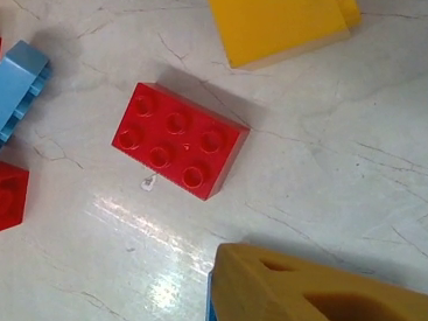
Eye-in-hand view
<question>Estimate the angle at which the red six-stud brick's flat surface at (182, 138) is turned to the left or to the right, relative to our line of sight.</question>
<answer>Left by 18°</answer>
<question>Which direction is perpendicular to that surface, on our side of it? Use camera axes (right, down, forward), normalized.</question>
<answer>(-0.25, 0.10, -0.96)</answer>
